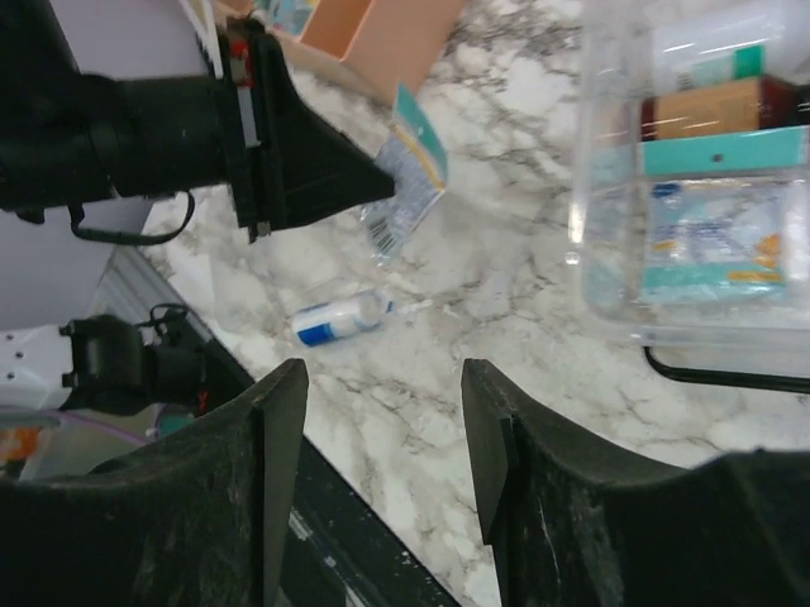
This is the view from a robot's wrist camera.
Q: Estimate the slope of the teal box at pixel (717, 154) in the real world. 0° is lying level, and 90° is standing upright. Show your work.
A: Ends: left (639, 160); right (808, 146)
Axis, right to left (right, down, forward): x=-0.82, y=-0.07, z=0.56
Up: x=-0.56, y=-0.13, z=-0.82
Result: 0 degrees
